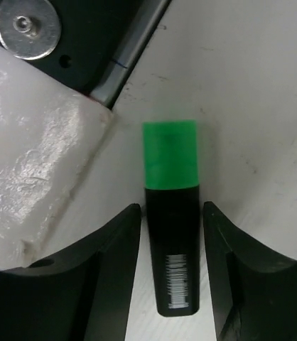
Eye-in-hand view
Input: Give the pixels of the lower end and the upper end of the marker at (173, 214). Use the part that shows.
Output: (181, 315) and (167, 121)
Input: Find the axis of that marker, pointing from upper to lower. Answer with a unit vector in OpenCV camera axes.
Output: [0.09, 0.97, 0.22]
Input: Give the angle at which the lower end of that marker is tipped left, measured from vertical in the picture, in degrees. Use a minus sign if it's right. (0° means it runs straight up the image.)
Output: -4
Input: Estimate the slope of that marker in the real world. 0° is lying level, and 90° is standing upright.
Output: 3 deg
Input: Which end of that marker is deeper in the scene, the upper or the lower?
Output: lower
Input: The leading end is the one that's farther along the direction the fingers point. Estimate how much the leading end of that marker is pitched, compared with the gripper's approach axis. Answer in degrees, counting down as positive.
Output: -54
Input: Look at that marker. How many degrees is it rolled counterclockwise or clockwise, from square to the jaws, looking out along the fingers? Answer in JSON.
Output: {"direction": "counterclockwise", "degrees": 3}
